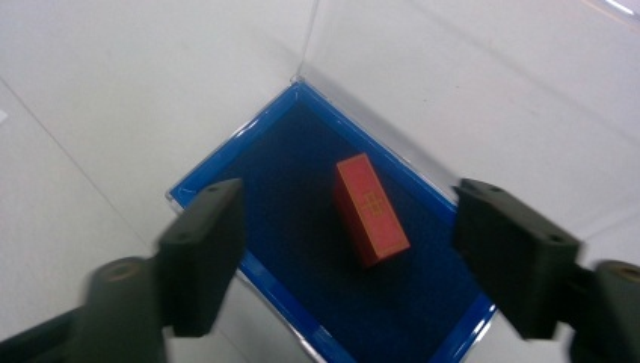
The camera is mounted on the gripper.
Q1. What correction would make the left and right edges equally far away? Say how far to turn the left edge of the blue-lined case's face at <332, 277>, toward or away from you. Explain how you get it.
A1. Normal (right, down, forward): [0.00, -0.34, -0.94]
Result: turn it 2 deg away from me

